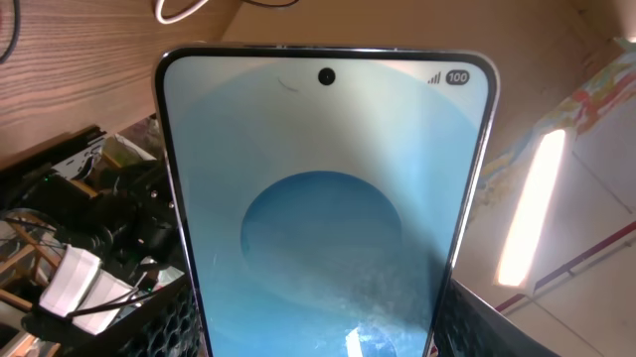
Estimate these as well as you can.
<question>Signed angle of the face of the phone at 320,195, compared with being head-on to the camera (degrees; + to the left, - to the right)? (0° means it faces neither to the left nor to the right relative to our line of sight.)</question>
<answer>0</answer>
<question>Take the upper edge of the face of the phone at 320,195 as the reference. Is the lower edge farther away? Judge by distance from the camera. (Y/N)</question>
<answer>Y</answer>
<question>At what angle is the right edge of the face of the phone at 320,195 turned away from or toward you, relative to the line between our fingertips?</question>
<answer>0 degrees</answer>
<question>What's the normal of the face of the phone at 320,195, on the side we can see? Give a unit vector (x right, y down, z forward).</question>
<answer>x=-0.01, y=0.39, z=-0.92</answer>
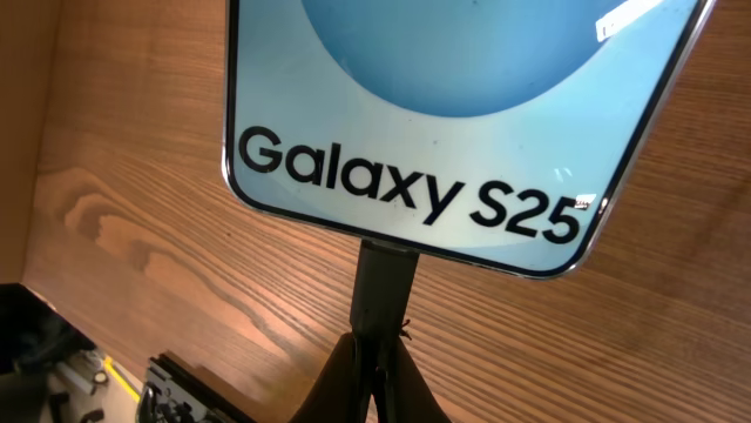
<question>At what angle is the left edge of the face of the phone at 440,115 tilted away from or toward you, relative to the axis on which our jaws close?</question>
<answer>away by 12 degrees</answer>
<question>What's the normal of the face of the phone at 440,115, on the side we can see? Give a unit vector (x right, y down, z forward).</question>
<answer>x=-0.20, y=0.34, z=-0.92</answer>
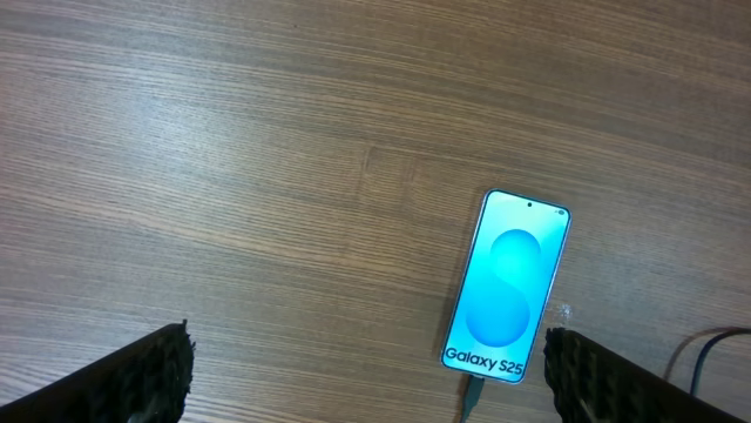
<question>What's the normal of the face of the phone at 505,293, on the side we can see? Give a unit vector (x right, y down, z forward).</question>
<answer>x=0.01, y=0.05, z=-1.00</answer>
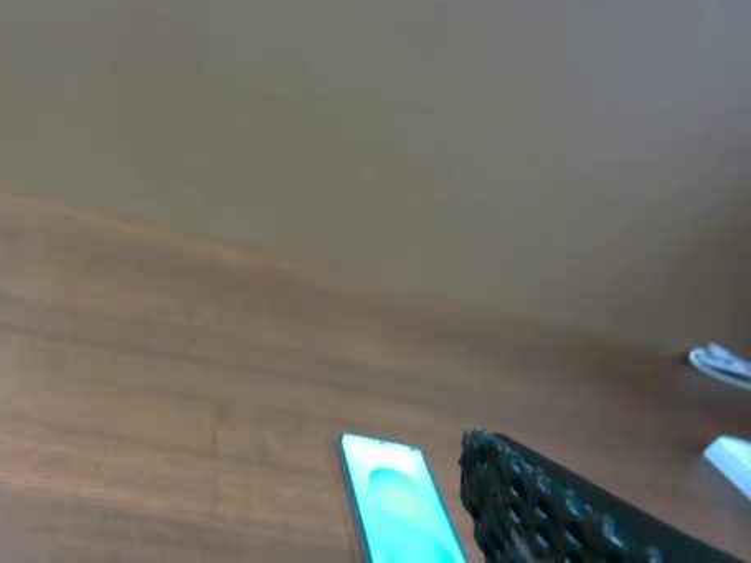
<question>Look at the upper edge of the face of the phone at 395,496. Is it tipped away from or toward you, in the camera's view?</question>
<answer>away</answer>
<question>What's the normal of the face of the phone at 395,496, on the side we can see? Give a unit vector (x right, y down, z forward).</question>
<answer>x=0.38, y=-0.84, z=-0.39</answer>
